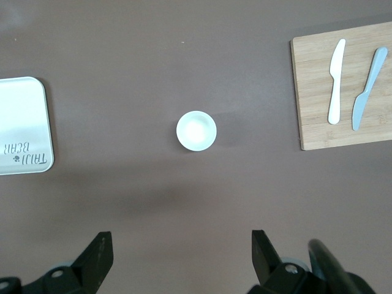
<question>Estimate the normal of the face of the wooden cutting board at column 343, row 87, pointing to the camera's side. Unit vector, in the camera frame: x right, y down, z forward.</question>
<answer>x=-0.06, y=0.09, z=-0.99</answer>
